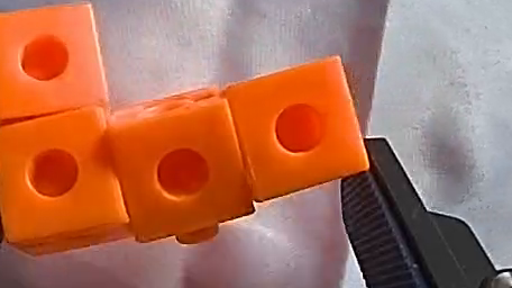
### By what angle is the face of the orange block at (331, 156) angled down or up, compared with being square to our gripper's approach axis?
32° up

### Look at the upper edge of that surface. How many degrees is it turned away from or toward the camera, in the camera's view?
1° away from the camera

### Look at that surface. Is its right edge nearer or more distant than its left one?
More distant

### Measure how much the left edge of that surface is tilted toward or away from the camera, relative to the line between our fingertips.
3° toward the camera

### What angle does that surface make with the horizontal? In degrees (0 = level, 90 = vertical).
15°

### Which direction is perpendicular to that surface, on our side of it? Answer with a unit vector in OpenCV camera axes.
x=0.17, y=-0.04, z=-0.99

